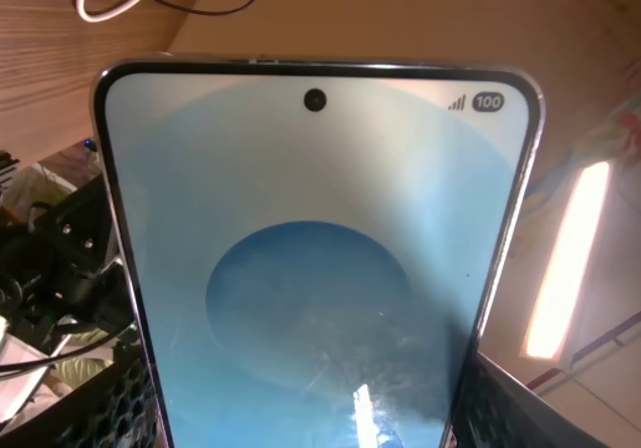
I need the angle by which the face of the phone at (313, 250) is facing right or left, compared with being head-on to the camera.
Left by 1°.
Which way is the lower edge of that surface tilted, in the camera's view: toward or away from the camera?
Away.
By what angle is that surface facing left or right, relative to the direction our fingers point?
Left by 2°.
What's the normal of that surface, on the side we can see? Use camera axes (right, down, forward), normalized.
[0.00, 0.42, -0.91]
